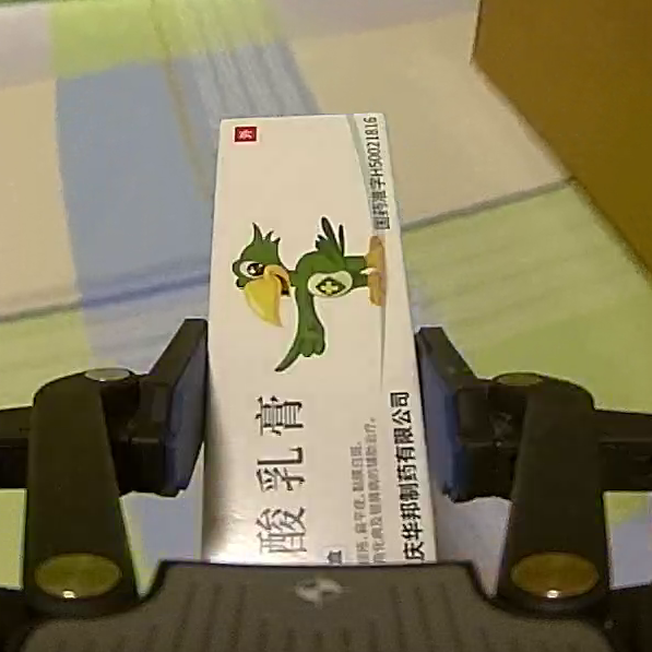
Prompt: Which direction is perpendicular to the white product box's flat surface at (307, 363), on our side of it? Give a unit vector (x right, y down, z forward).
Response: [-0.06, -0.42, -0.90]

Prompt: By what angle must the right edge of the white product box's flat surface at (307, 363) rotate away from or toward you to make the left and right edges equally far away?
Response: turn it away from me by 5 degrees

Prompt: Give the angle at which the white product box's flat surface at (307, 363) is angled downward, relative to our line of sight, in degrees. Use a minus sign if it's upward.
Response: -23

